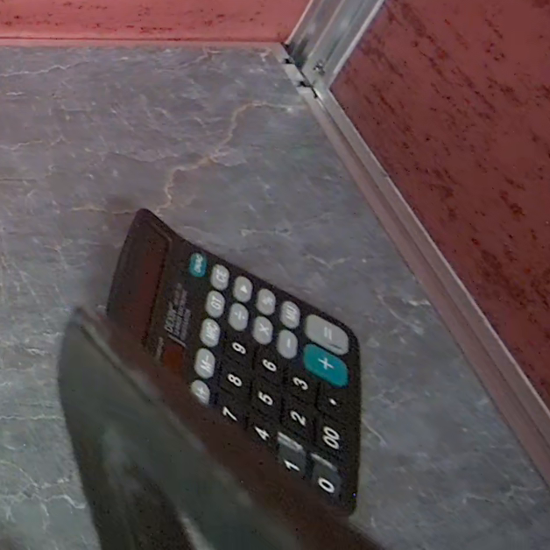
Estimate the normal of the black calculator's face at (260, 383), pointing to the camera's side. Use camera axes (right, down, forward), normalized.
(0.49, -0.44, -0.76)
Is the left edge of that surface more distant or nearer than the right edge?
nearer
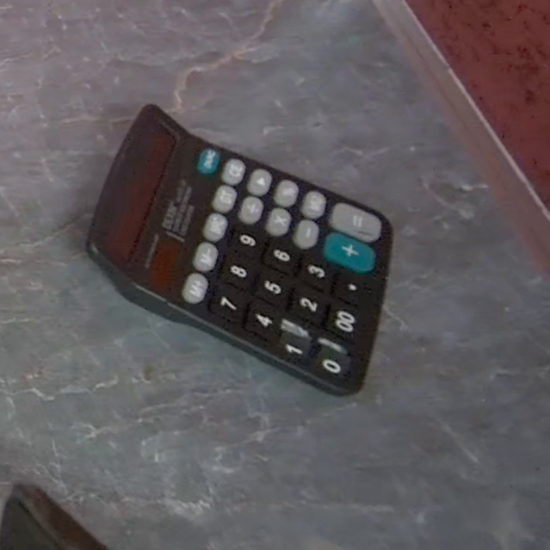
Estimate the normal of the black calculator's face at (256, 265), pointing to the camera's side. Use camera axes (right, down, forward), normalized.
(0.53, -0.39, -0.75)
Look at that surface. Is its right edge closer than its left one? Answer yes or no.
no
